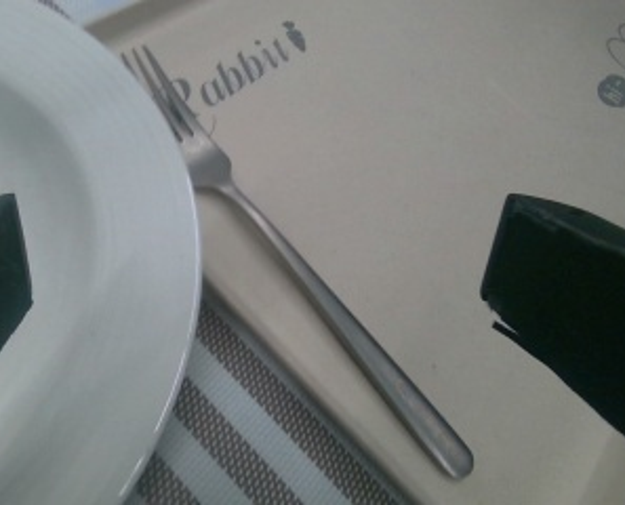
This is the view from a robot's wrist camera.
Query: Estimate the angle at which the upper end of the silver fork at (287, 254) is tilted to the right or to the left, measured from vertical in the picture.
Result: 39° left.
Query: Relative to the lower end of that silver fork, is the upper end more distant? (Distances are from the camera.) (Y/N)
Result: Y
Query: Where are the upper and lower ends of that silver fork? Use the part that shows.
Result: (124, 54) and (466, 475)
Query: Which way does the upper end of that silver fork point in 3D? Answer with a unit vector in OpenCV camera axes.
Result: [-0.63, -0.77, 0.12]
